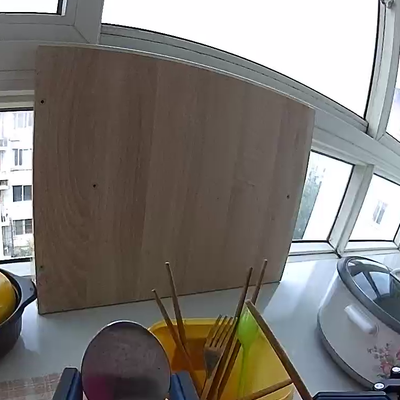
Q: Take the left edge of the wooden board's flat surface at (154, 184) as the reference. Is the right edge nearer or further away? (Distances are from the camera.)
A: Further away
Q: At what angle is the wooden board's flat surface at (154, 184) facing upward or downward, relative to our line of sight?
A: 12° down
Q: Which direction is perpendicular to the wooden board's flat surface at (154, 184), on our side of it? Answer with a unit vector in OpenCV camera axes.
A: (0.55, 0.24, -0.80)
